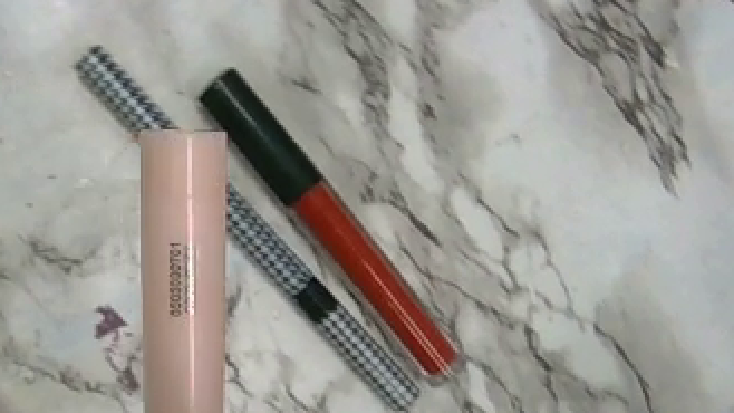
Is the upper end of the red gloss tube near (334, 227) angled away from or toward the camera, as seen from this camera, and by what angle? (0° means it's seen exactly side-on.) 6° toward.
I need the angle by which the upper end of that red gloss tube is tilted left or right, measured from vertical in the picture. 38° left.
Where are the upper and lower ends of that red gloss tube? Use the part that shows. (217, 79) and (447, 372)
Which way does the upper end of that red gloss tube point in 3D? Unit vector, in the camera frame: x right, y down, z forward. [-0.62, -0.78, -0.10]
